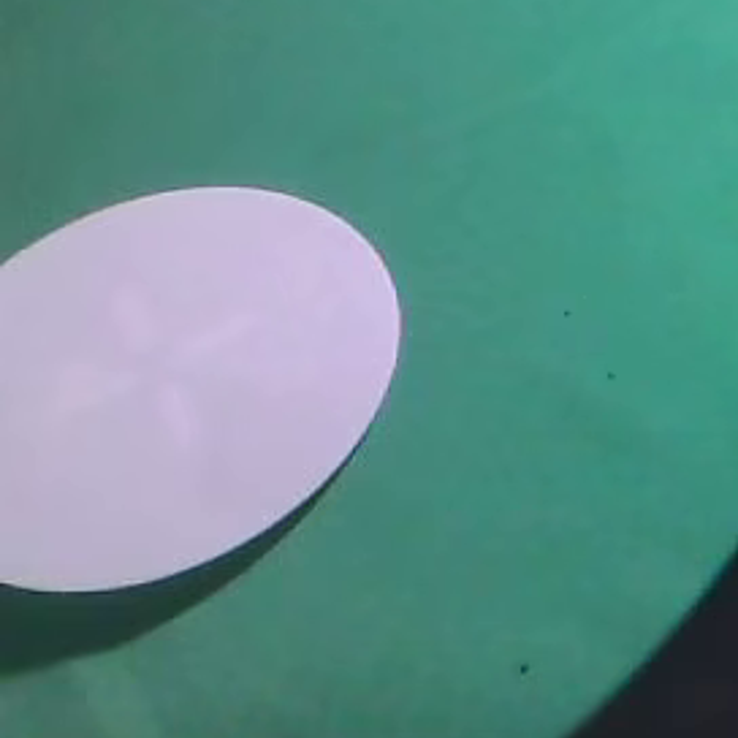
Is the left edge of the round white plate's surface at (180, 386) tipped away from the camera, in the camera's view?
Yep
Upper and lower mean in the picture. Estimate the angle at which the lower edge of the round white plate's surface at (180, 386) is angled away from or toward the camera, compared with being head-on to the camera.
Toward the camera by 34 degrees
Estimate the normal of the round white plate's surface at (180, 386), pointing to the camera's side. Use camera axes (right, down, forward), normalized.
x=-0.28, y=-0.52, z=-0.81
